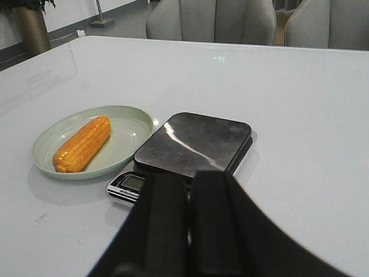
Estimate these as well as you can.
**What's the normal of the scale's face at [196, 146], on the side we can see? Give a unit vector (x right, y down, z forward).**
(-0.11, -0.82, -0.56)

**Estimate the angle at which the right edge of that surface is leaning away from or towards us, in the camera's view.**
9 deg towards us

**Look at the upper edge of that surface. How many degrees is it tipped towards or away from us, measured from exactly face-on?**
54 deg away from us

